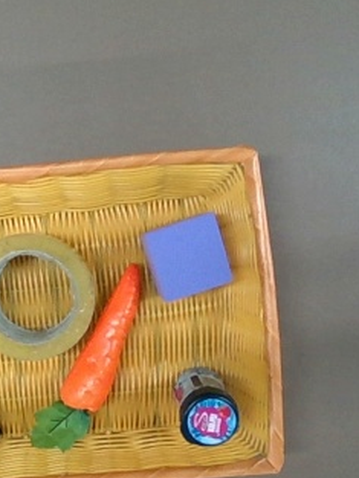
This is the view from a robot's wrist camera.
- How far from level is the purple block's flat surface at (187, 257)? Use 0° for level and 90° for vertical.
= 2 deg
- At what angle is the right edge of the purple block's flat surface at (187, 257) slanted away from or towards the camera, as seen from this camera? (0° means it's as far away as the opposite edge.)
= Away by 7 deg
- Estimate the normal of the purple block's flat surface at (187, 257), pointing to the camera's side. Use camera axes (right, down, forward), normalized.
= x=0.12, y=-0.01, z=-0.99
